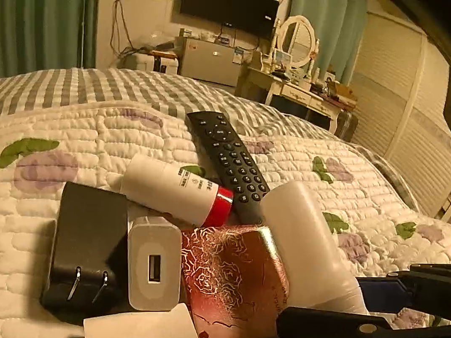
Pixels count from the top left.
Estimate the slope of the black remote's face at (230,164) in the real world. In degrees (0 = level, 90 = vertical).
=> 22 degrees.
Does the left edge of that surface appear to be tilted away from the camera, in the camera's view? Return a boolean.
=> False
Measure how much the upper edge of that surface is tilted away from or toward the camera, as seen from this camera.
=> 44 degrees away.
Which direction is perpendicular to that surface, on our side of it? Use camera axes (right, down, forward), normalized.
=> x=0.20, y=-0.67, z=-0.71
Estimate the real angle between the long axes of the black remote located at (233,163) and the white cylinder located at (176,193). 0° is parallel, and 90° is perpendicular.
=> 55 degrees.
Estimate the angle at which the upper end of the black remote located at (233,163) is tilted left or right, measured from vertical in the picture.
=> 29 degrees left.
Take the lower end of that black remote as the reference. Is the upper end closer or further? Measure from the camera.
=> Further.
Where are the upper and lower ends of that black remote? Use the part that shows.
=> (198,107) and (262,223)
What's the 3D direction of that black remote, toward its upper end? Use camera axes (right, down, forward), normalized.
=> x=-0.36, y=-0.73, z=0.58
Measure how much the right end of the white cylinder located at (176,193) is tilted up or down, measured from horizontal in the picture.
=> 24 degrees down.
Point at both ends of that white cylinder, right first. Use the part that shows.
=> (227,217) and (124,172)
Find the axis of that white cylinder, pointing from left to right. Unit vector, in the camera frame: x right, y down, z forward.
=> x=0.90, y=0.43, z=0.11
